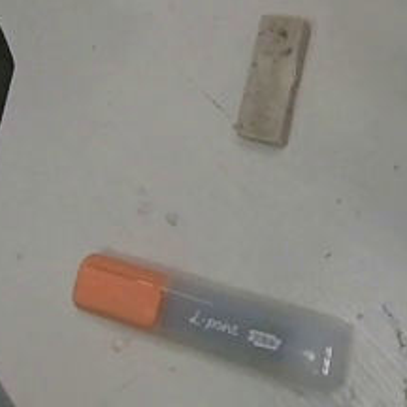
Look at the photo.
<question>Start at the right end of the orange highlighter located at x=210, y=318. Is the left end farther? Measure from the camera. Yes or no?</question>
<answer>Yes</answer>
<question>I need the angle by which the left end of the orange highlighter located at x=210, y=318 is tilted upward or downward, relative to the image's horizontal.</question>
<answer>18 degrees upward</answer>
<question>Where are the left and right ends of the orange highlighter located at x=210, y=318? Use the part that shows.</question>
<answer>x=77, y=274 and x=347, y=362</answer>
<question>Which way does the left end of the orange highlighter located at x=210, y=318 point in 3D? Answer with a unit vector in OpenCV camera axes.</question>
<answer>(-0.90, -0.24, 0.36)</answer>
